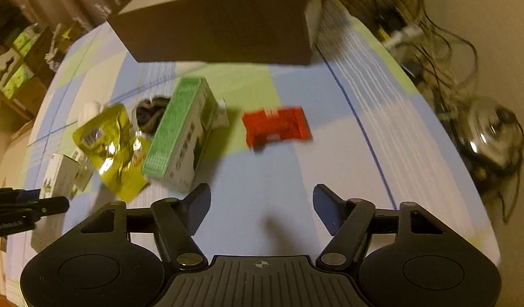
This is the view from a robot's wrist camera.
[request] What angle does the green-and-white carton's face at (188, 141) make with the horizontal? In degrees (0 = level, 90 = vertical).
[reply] 84°
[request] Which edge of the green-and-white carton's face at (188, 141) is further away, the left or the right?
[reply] right
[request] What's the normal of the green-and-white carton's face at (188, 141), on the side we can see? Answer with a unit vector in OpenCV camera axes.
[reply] [0.96, 0.16, -0.23]
